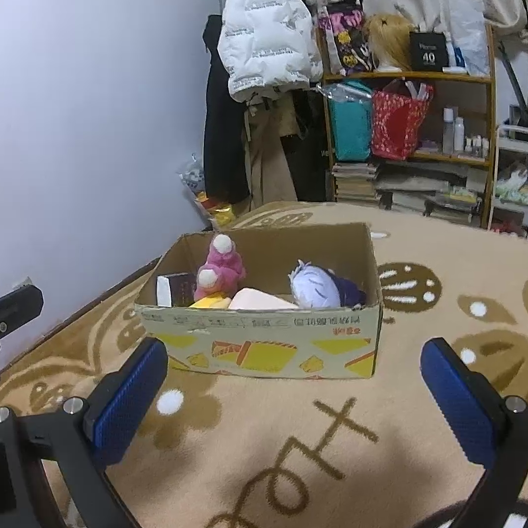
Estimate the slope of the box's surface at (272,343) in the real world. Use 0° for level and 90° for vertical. 87 degrees
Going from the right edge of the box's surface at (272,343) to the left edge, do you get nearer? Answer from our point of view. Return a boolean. false
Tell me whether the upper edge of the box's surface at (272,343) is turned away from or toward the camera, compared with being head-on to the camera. toward the camera
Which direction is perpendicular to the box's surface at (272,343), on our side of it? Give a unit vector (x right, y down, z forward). (-0.17, 0.61, -0.78)
